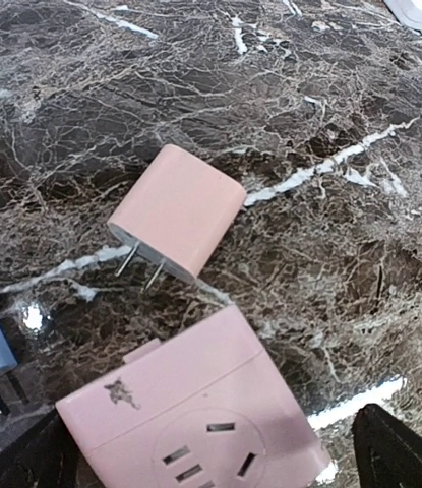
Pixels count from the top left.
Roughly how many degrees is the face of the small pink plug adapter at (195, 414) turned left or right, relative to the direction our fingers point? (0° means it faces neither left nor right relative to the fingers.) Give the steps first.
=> Normal (right, down, forward): (0.14, -0.27, -0.95)
Fingers: (0.01, -0.40, 0.92)
Result: 12° right.
